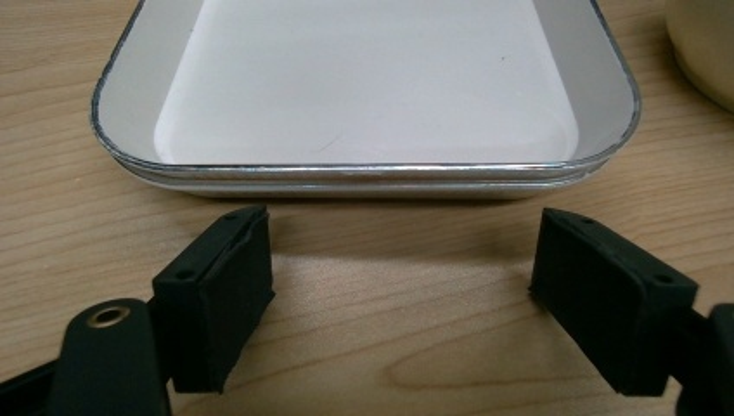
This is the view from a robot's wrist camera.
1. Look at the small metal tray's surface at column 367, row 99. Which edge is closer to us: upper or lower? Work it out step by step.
Normal (right, down, forward): [-0.01, -0.48, -0.88]
Result: the lower edge
